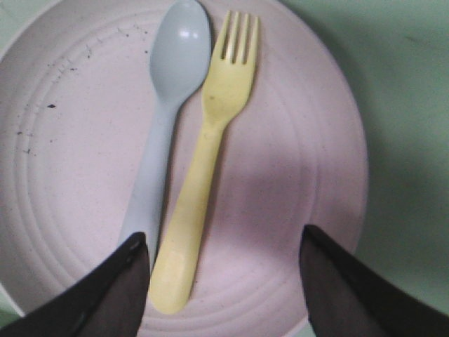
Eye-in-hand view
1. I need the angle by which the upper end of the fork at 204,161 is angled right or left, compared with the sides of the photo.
16° right
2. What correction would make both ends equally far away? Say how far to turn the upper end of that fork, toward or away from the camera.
turn it 3° away from the camera
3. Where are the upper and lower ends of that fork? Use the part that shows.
247,14 and 160,312
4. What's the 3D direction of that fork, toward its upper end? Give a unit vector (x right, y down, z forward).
[0.28, -0.96, -0.05]
